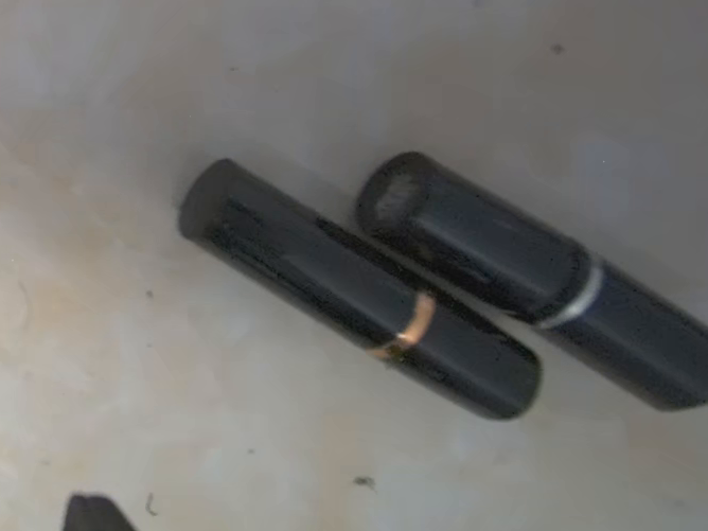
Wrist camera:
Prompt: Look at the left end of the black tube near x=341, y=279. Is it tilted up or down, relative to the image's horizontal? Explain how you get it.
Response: Ends: left x=191, y=187; right x=534, y=397
Result: up

